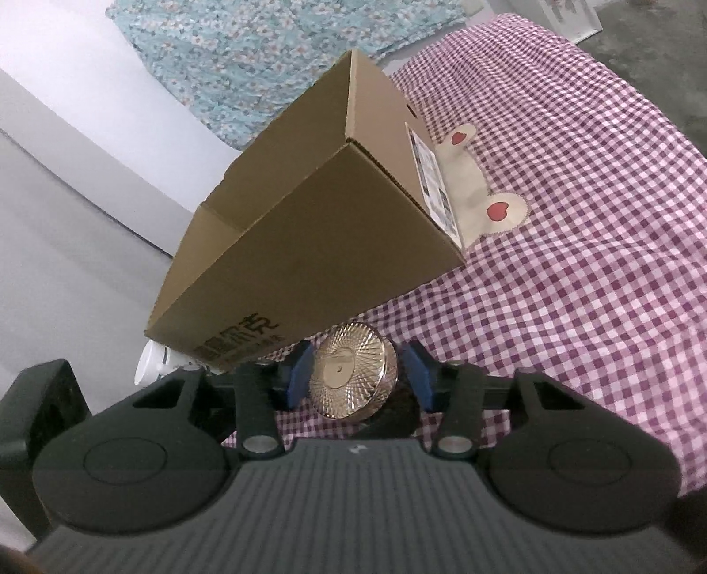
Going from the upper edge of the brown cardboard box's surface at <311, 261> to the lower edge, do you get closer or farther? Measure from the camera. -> farther
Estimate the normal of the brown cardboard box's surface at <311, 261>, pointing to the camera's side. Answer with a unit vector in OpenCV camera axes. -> (0.04, 0.84, -0.54)
